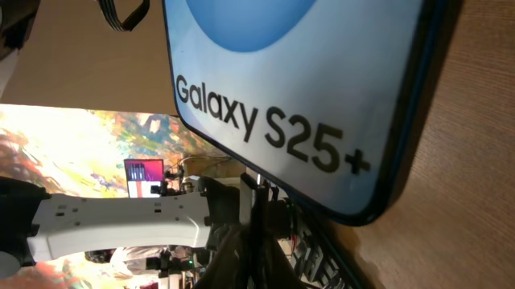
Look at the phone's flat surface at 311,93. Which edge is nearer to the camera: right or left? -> right
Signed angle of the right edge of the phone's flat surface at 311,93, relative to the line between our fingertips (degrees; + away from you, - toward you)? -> -47
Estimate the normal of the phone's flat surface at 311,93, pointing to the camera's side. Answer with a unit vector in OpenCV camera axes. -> (-0.74, 0.22, -0.64)
